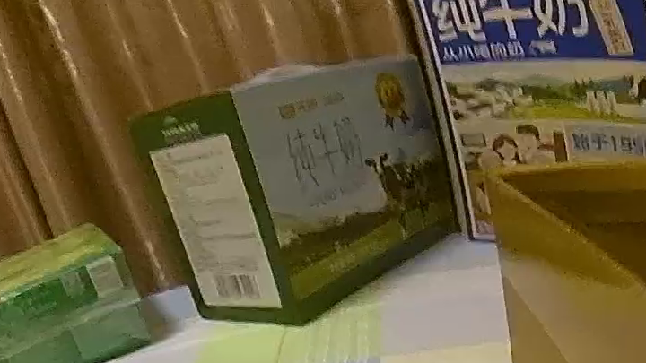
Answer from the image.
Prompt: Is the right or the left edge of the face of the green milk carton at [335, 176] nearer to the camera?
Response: the left edge

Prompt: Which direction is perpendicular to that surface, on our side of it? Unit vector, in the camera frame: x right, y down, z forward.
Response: (0.77, -0.09, -0.63)

